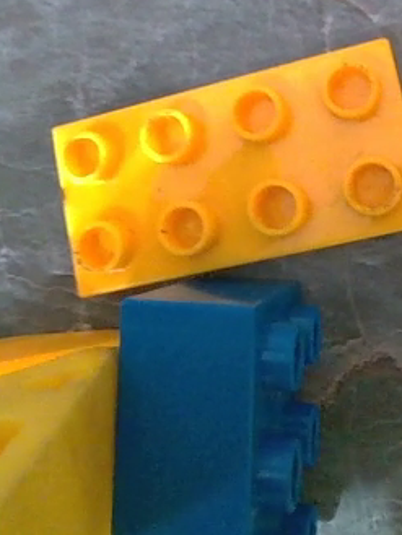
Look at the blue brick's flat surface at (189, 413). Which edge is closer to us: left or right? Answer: The right edge
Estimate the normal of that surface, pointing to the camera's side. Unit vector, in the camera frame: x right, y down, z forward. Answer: [-0.31, 0.07, -0.95]
